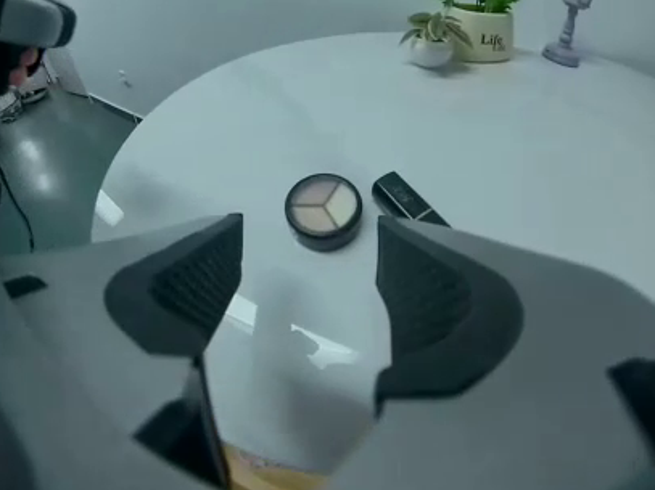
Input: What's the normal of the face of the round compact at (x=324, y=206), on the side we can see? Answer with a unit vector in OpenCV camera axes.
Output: x=-0.02, y=-0.41, z=-0.91
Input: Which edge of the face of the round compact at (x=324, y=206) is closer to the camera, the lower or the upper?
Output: Lower
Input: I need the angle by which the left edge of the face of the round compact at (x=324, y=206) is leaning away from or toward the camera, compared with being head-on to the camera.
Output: Away by 2 degrees
